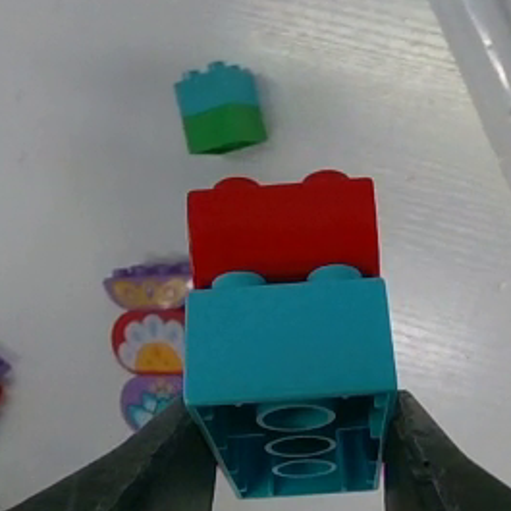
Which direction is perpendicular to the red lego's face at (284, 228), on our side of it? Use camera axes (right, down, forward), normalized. [-0.10, -0.12, -0.99]
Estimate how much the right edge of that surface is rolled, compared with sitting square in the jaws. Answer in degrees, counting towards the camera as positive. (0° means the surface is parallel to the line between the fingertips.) 0
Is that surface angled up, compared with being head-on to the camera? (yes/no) yes
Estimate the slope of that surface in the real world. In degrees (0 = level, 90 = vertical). 26°
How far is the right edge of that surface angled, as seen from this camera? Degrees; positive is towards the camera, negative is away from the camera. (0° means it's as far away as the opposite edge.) 4
